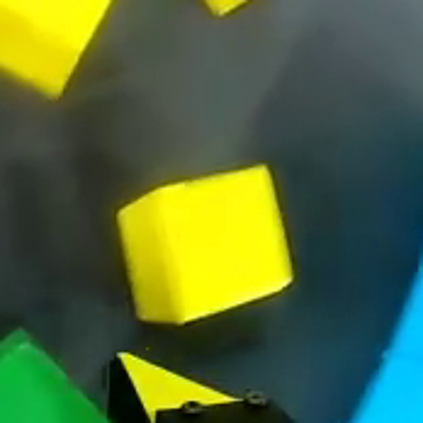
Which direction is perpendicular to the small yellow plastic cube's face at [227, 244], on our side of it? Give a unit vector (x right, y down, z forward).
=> (0.42, -0.14, -0.90)
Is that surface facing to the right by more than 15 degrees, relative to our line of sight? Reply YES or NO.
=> YES
